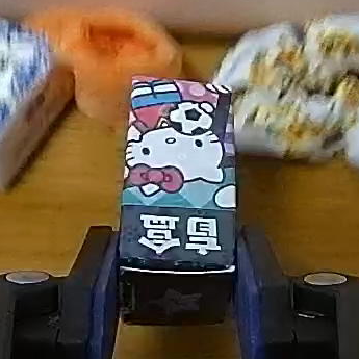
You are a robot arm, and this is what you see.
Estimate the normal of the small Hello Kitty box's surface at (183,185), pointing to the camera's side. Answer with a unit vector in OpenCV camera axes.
x=0.02, y=-0.61, z=-0.79

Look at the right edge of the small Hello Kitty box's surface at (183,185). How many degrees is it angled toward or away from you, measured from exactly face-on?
2 degrees away.

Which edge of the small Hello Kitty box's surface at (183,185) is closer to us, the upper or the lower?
Lower.

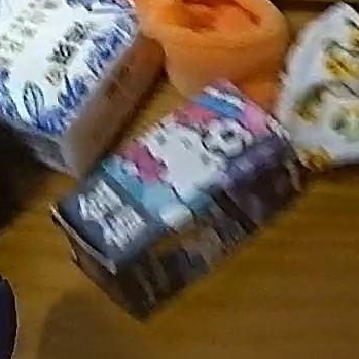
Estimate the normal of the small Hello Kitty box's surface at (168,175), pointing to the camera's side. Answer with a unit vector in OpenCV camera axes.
x=-0.15, y=-0.58, z=-0.80

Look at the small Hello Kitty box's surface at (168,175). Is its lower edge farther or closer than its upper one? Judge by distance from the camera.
Closer.

